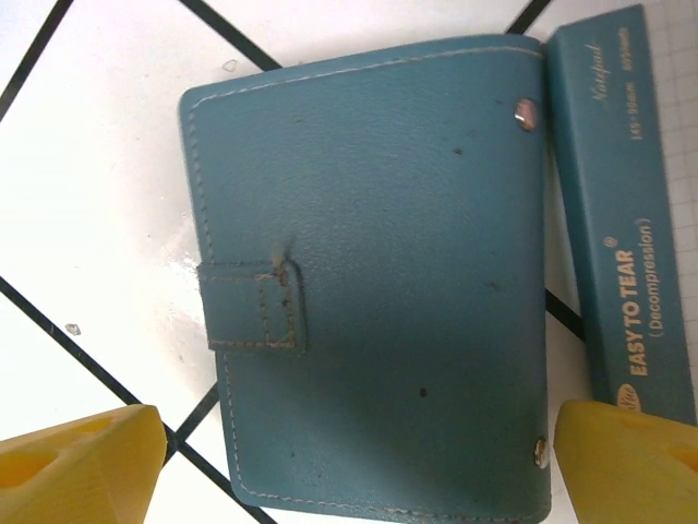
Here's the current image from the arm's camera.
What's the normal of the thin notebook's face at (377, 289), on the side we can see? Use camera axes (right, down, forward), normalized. (-0.20, 0.11, -0.97)
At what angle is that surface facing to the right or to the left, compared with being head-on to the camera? 8° to the left
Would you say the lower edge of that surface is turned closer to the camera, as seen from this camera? No
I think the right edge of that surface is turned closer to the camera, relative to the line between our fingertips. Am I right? Yes
